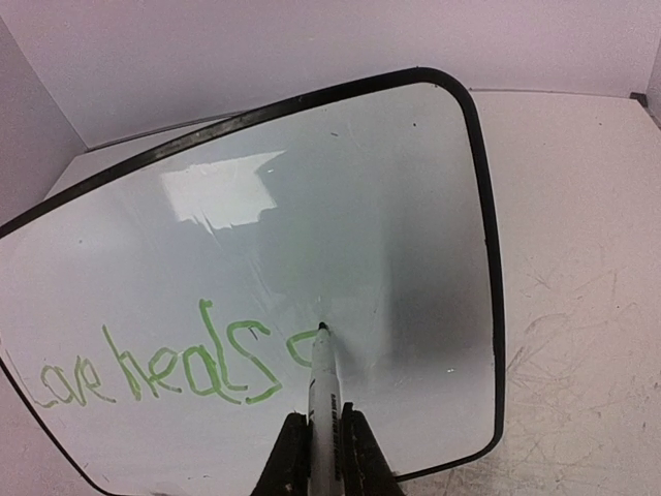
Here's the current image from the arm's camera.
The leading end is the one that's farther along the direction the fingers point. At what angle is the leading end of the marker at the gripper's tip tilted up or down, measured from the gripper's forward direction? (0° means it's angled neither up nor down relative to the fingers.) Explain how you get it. Ends: upper (322, 327); lower (325, 495)
Axis, lower to upper (right, down, forward): (-0.03, -0.13, 0.99)
Fingers: (-0.02, -0.44, 0.90)
Result: 18 degrees down
